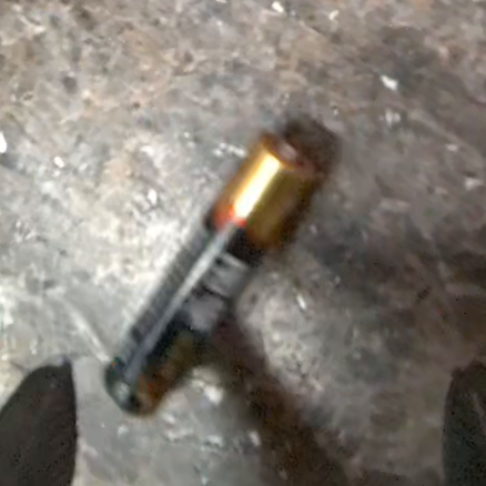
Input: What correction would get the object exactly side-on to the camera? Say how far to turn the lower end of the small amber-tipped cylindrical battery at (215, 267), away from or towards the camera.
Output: Turn it towards the camera by 28°
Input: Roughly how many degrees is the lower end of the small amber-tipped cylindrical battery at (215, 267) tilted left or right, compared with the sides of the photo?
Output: Left by 35°
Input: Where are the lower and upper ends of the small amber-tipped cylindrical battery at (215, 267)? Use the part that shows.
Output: (118, 404) and (301, 145)
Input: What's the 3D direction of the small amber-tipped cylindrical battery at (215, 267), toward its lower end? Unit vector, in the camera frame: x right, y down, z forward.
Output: (-0.57, 0.71, 0.42)
